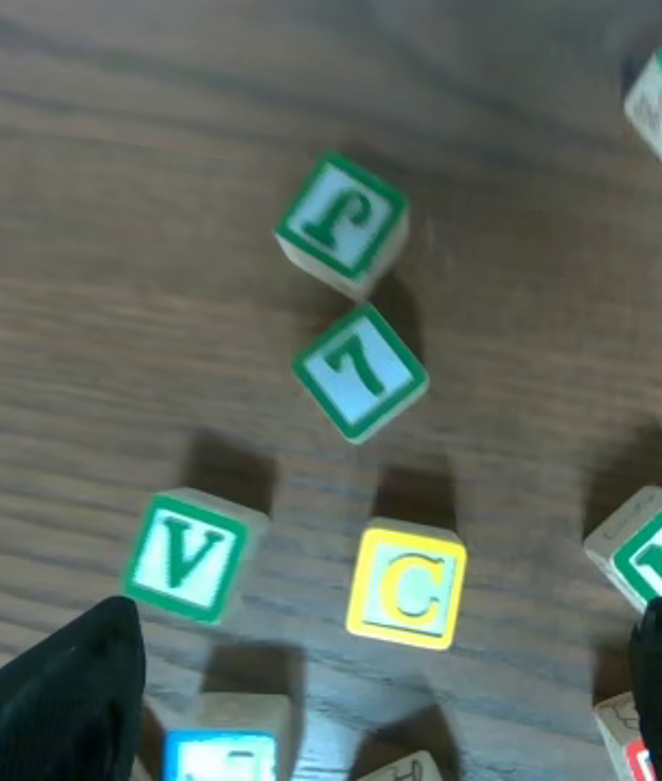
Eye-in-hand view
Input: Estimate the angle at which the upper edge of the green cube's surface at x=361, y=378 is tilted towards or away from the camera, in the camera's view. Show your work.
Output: Normal (right, down, forward): (-0.10, -0.10, -0.99)
Result: 6° away from the camera
